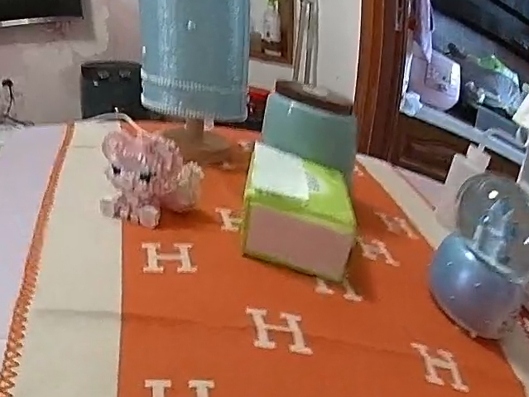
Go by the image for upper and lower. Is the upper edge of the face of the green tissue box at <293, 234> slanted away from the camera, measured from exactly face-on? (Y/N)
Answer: N
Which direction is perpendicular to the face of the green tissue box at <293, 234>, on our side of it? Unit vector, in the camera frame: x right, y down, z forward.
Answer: [-0.06, 0.34, -0.94]
